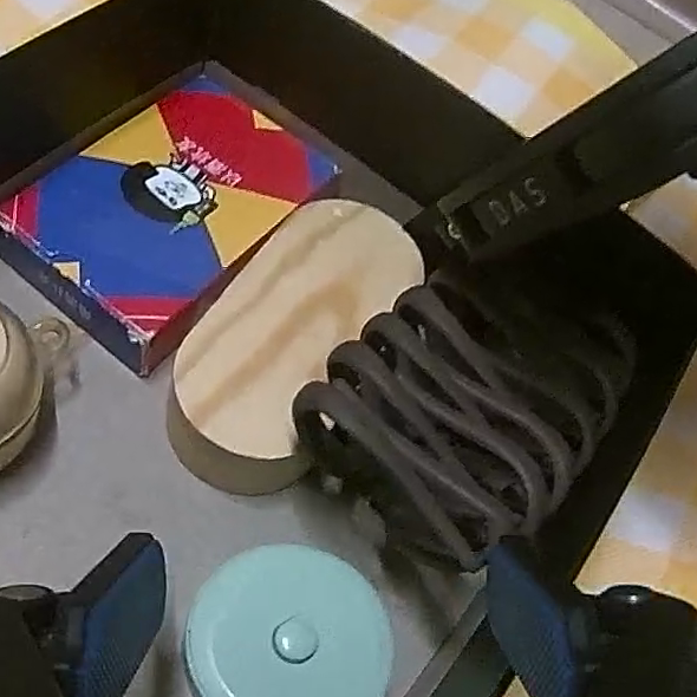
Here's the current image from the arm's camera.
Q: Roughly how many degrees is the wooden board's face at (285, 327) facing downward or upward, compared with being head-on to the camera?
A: upward by 34 deg
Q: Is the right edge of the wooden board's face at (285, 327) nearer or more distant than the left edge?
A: more distant
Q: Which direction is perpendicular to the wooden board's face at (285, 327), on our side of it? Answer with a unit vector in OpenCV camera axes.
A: [0.24, -0.53, -0.81]
